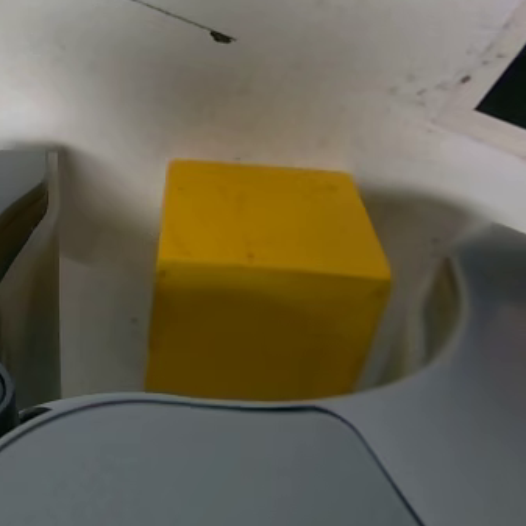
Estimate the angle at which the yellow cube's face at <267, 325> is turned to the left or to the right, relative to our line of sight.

Right by 7°.

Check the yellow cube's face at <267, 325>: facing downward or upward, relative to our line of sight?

Down.

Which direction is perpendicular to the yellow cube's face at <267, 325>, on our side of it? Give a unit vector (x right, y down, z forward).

x=0.11, y=0.49, z=-0.86

